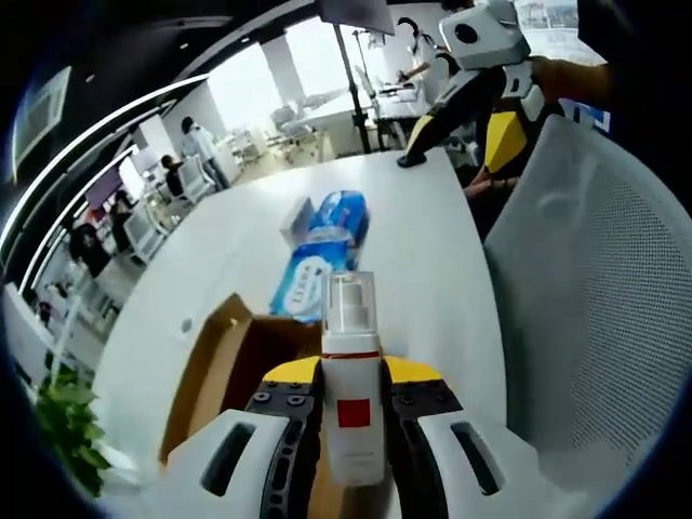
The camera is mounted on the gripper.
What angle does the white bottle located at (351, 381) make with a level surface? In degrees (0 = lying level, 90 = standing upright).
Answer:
23°
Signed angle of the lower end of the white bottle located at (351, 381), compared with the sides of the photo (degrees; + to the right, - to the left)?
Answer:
2
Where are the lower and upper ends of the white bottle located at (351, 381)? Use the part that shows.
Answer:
(356, 485) and (348, 272)
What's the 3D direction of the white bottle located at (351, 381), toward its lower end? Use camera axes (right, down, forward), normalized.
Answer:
[0.02, 0.94, -0.35]
